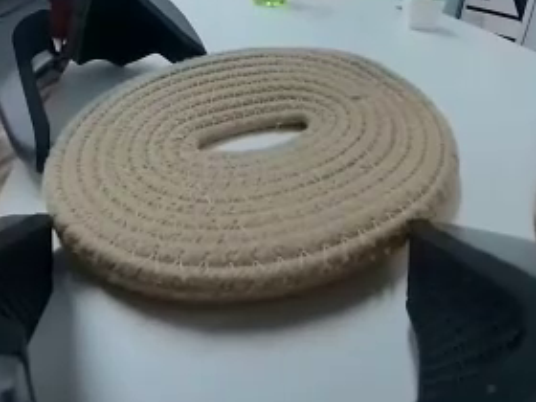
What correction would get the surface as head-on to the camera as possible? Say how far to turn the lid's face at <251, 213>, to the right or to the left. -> Turn it 3 degrees to the left.
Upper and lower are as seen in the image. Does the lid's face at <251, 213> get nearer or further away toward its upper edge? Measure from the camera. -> Further away.
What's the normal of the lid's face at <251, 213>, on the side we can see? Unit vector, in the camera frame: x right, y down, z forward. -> (0.08, -0.62, -0.78)
